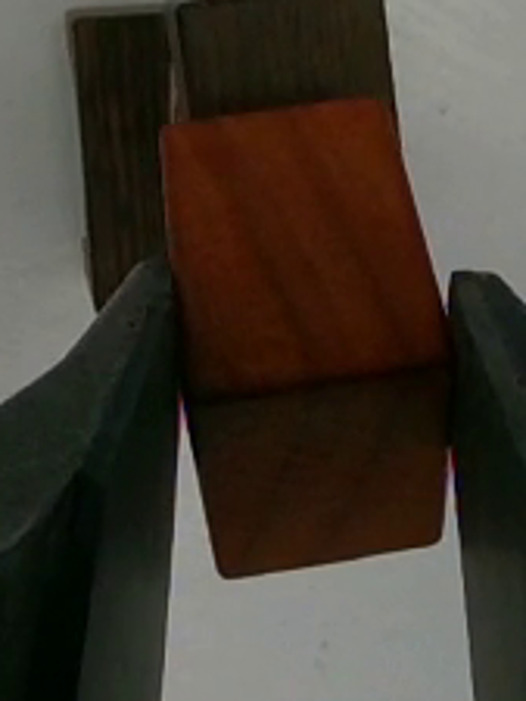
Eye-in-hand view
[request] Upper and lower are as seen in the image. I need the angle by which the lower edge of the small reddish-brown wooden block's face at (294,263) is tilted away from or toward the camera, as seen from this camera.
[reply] 25° toward
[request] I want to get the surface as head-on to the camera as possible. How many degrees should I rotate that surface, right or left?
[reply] turn it 1° left
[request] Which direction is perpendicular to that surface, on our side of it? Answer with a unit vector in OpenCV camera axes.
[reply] [0.00, -0.36, -0.93]
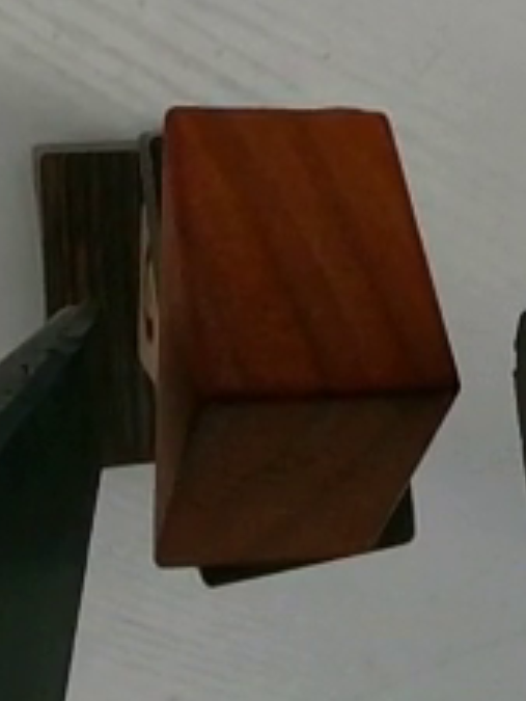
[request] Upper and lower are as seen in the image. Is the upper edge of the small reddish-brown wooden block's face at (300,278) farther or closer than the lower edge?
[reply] farther
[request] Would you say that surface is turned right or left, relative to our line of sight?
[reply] right
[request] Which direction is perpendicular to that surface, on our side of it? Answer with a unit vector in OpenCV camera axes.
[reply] [0.17, -0.40, -0.90]
